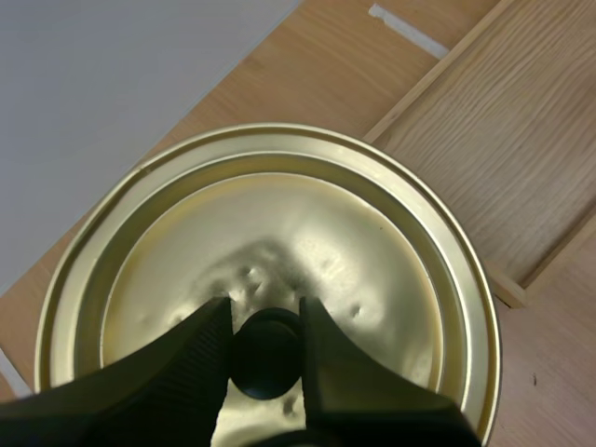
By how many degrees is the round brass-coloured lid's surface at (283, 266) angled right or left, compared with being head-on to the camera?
left by 6°

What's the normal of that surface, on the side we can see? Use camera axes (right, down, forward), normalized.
x=-0.06, y=-0.07, z=-1.00

